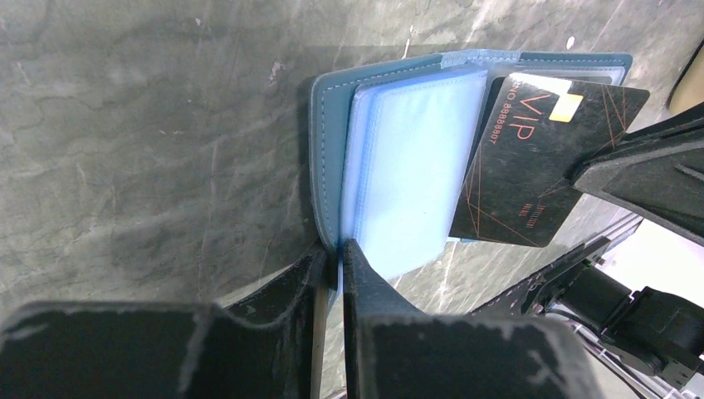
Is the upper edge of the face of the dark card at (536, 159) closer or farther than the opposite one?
closer
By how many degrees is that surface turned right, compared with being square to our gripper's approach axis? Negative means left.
-3
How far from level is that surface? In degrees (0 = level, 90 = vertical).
38 deg
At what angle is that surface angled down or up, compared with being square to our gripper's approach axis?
up by 14 deg
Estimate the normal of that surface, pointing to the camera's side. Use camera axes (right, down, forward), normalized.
(-0.05, 0.60, -0.80)
